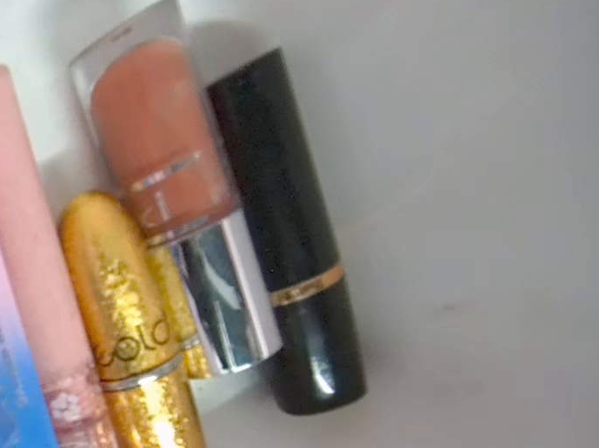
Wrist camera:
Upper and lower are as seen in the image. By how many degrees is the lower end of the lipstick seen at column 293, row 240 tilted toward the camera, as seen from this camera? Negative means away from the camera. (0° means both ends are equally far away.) -15
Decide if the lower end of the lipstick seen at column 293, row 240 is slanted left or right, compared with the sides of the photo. Right.
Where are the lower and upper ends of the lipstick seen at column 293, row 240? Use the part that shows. column 340, row 408 and column 243, row 66
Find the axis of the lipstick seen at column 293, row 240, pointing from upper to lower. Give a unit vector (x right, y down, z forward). x=0.31, y=0.93, z=0.23
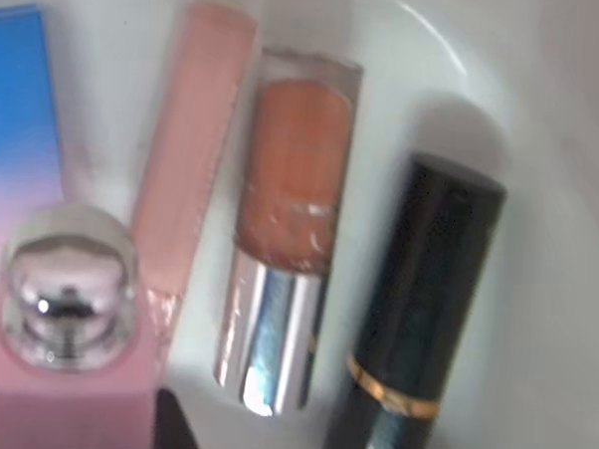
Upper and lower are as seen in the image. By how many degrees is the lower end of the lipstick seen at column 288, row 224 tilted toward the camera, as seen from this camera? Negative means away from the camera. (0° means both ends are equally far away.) -19
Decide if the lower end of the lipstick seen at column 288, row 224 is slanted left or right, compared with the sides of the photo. Left.
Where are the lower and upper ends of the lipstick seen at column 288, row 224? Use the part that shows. column 257, row 413 and column 315, row 55
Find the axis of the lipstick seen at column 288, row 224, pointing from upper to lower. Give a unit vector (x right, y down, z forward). x=-0.21, y=0.93, z=0.30
